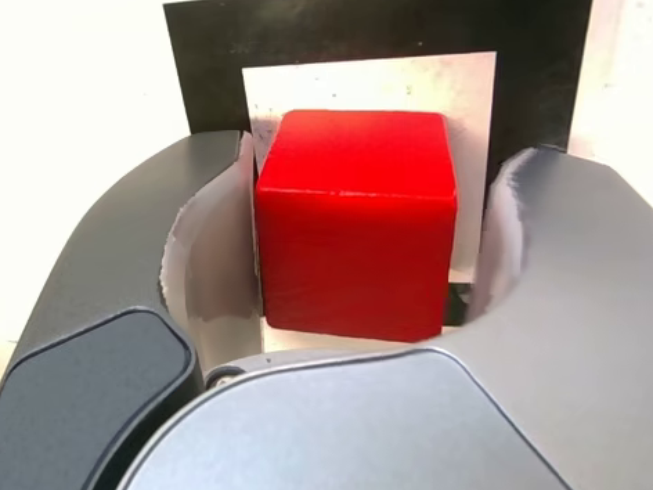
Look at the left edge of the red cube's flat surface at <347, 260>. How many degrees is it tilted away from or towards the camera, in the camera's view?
Away by 6°.
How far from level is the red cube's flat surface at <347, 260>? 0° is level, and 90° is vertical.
3°.
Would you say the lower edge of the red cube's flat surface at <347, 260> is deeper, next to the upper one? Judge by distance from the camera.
Yep.
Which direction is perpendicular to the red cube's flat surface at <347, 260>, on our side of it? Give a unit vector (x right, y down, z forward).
[-0.11, 0.56, -0.82]
